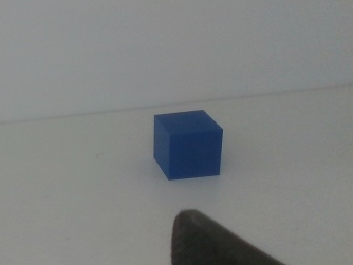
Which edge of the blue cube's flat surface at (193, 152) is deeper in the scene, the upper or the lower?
The lower edge.
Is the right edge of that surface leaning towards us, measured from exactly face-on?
No.
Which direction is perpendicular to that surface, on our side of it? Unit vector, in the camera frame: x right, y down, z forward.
(0.33, 0.46, -0.82)
